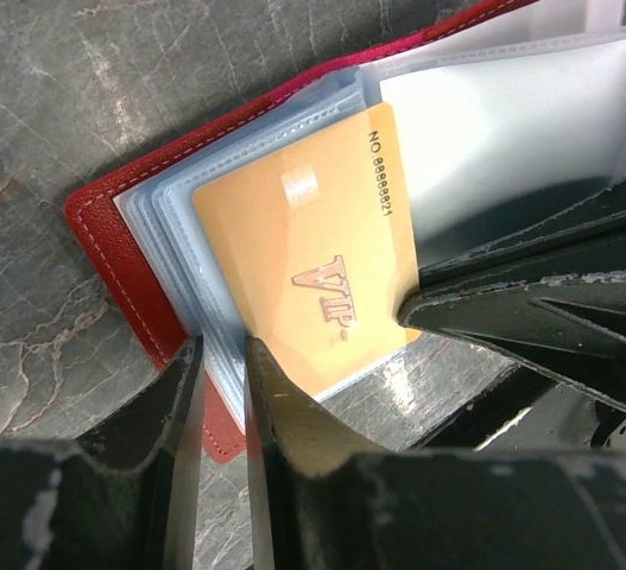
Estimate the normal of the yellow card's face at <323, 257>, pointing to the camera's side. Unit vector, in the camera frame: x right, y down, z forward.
(0.43, 0.47, -0.77)
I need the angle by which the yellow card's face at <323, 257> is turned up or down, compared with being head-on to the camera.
Down by 29 degrees
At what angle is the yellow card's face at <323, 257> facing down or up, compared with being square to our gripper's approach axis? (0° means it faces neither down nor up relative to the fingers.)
Up by 20 degrees
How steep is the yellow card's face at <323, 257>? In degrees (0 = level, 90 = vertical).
11 degrees
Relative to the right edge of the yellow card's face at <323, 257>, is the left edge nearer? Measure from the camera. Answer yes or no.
Yes
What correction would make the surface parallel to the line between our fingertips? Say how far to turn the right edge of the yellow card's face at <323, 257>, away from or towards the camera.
Turn it towards the camera by 17 degrees
